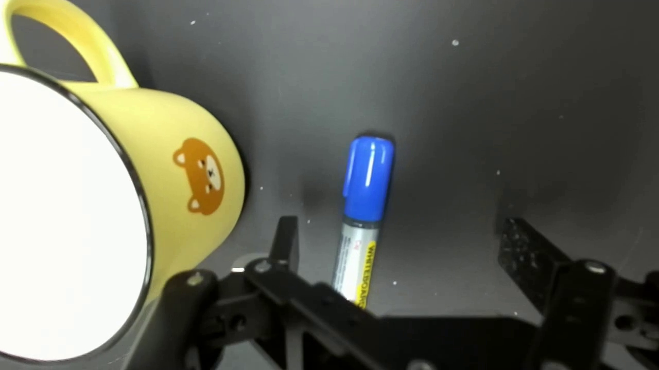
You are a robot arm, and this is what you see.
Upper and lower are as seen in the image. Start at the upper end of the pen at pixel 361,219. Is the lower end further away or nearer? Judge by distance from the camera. Further away
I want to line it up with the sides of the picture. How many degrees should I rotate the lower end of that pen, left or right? Turn it right by 9°
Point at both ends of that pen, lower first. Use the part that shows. 348,305 and 374,136
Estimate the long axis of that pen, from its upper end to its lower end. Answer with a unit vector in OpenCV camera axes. (-0.13, 0.97, 0.18)
